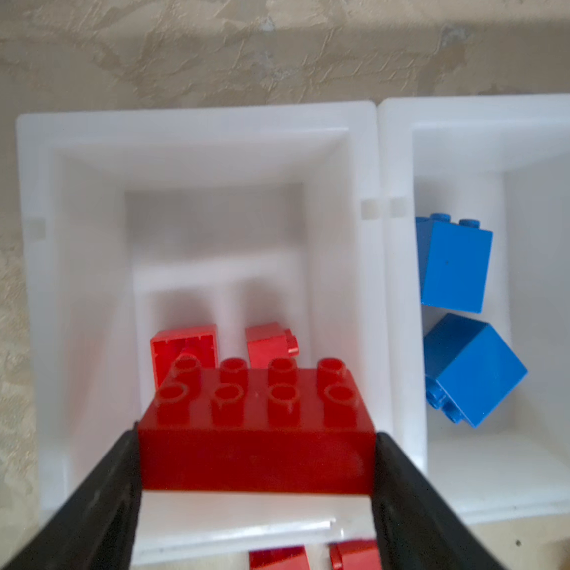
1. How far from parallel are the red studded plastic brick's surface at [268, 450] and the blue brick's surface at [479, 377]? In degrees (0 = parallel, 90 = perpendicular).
8°
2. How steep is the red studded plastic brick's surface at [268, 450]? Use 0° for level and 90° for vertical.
7°
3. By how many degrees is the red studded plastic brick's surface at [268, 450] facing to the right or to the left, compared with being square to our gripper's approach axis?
to the left by 3°
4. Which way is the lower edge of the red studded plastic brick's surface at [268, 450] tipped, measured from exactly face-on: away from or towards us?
away from us
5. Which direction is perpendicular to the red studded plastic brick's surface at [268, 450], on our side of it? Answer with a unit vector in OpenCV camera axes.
x=0.04, y=0.16, z=-0.99
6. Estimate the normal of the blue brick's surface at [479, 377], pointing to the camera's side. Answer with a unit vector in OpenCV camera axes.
x=0.15, y=0.07, z=-0.99
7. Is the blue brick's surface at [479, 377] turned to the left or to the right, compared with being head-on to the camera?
to the right
